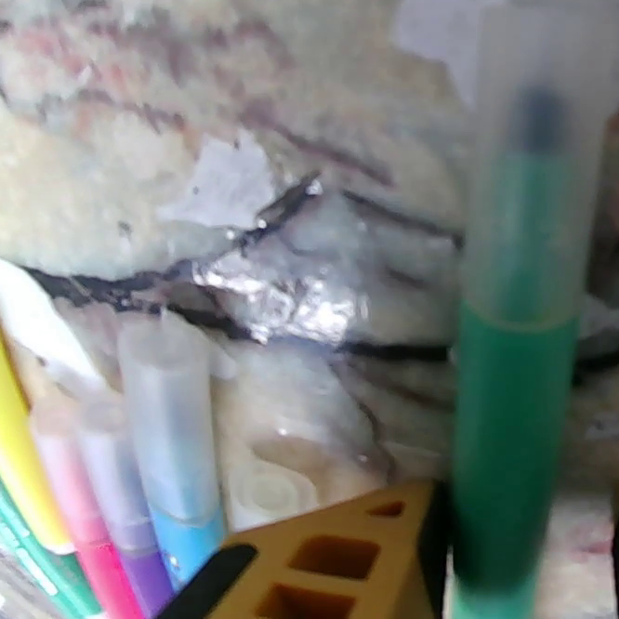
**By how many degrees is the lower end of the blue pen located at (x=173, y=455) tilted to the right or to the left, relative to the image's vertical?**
to the right by 8 degrees

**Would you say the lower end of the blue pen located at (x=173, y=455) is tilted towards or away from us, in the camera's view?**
away from us

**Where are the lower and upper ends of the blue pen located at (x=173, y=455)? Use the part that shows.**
(x=199, y=589) and (x=161, y=317)

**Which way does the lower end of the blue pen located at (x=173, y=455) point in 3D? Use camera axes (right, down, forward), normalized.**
x=-0.09, y=0.91, z=0.41

